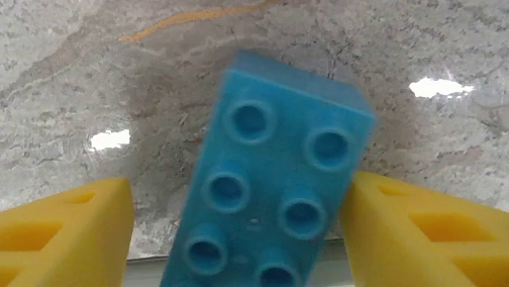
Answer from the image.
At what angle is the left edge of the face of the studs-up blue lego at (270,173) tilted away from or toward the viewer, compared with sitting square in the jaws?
Away by 6 degrees
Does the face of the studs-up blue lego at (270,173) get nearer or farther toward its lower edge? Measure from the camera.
Farther
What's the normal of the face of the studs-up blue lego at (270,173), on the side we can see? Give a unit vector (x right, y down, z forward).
(-0.05, 0.46, -0.89)
